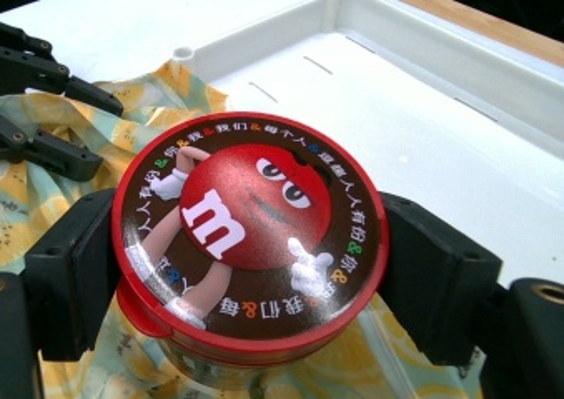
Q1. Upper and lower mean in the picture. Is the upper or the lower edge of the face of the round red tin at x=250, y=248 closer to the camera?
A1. Lower

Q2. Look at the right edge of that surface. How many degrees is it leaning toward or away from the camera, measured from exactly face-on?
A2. 7 degrees away

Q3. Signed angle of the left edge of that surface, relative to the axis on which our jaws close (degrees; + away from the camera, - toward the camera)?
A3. 0

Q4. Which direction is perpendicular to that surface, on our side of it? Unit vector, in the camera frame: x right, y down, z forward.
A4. [0.18, -0.52, -0.84]

